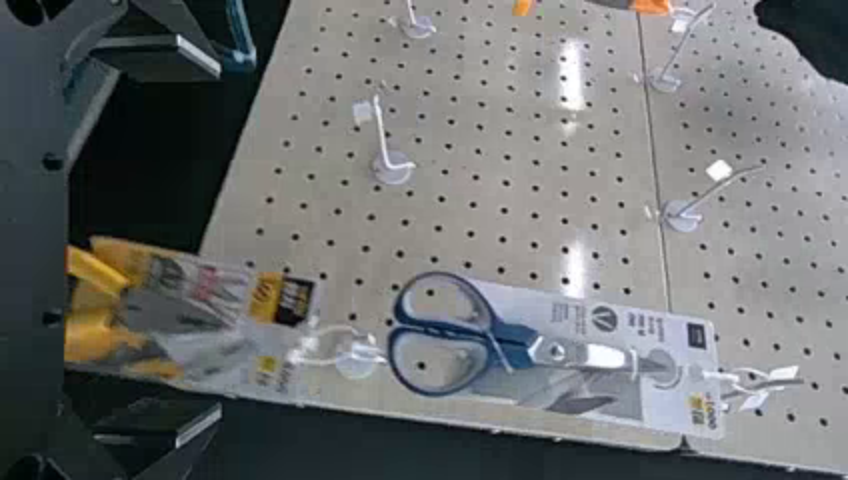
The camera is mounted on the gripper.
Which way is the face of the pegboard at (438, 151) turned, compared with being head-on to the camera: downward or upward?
upward
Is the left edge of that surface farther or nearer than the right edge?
nearer
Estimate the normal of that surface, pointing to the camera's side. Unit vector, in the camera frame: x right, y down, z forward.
(0.13, -0.38, -0.92)
